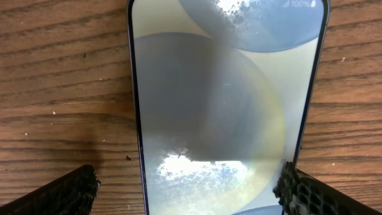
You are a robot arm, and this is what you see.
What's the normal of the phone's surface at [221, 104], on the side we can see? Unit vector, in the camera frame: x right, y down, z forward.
(-0.01, 0.35, -0.94)
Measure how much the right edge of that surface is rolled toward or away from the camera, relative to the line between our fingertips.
0 degrees
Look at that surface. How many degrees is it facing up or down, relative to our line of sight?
Down by 20 degrees
